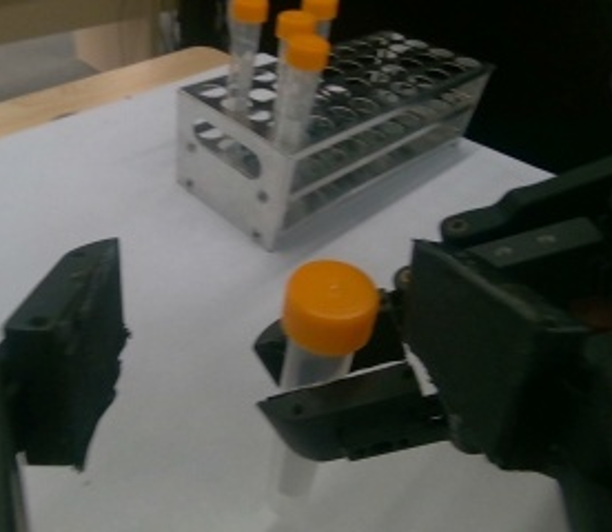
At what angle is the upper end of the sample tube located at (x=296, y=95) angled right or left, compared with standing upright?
1° right

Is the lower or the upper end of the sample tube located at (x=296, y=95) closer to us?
the upper end

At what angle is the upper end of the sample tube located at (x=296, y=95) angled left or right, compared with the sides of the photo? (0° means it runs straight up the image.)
12° right

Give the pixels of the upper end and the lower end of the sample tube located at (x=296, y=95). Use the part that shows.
(x=309, y=35) and (x=285, y=151)

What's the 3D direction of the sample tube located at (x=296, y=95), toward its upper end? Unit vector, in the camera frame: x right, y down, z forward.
x=0.20, y=-0.61, z=-0.77

